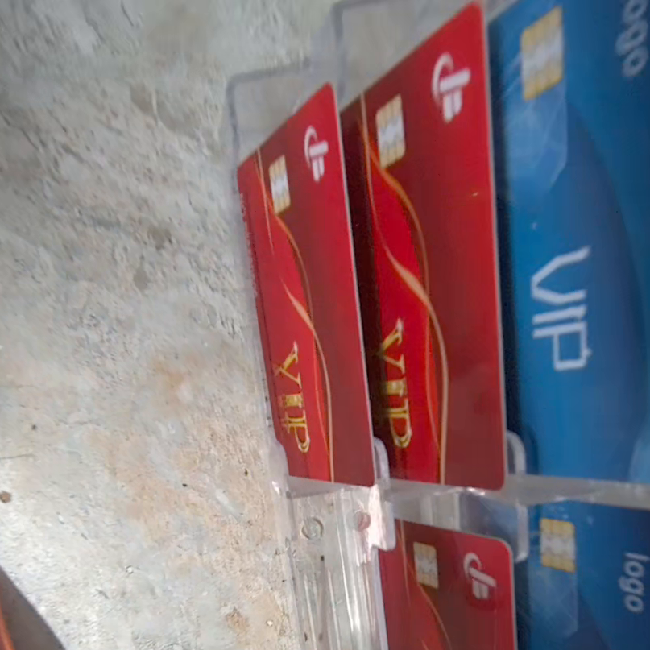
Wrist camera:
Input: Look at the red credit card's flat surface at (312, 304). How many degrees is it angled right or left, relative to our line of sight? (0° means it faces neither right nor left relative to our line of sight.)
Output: Left by 59°
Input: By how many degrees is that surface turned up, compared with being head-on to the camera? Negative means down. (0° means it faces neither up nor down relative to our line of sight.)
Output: -6
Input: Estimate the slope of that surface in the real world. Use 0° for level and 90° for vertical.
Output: 63°
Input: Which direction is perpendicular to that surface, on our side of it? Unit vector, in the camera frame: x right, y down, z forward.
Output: x=-0.85, y=0.06, z=-0.53
